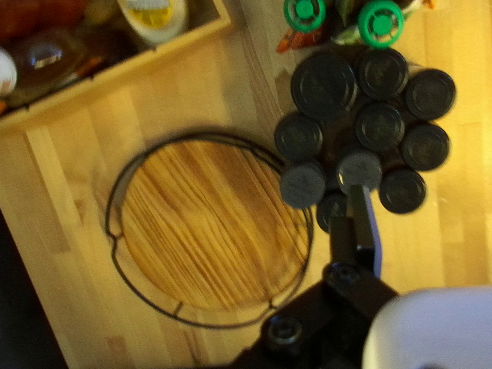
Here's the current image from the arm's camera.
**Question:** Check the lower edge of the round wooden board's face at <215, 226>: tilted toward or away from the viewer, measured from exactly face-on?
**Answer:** away from the viewer

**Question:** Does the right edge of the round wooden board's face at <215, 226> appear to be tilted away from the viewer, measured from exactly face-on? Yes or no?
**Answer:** no

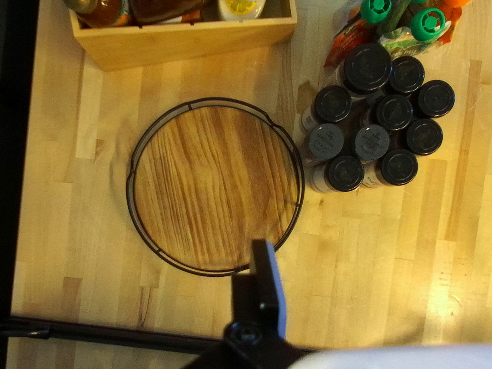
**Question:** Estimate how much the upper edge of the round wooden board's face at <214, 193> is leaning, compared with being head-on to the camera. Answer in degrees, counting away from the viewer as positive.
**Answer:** 1

